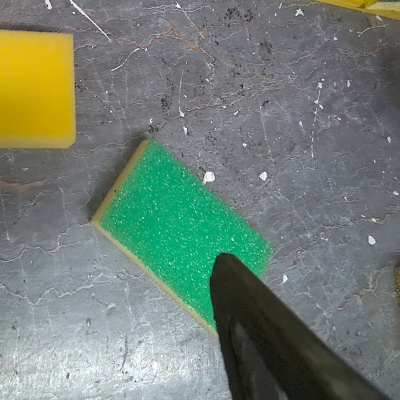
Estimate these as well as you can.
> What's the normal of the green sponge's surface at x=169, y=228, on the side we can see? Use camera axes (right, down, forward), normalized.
(0.53, -0.03, -0.85)
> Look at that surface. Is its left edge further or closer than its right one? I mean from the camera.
Closer
